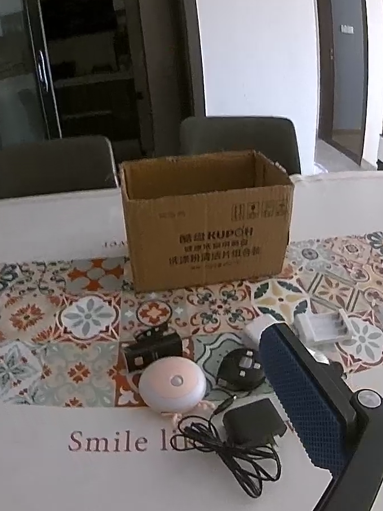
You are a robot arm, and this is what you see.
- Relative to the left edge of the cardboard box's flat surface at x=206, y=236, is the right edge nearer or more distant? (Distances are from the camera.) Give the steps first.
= Normal (right, down, forward): (0.18, 0.59, -0.79)
Result: more distant
